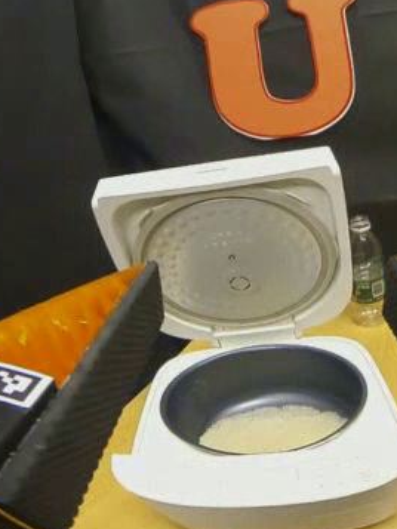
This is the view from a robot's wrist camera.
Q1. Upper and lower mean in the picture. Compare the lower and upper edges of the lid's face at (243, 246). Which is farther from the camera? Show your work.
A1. Normal (right, down, forward): x=-0.09, y=0.71, z=-0.70
Result: Lower

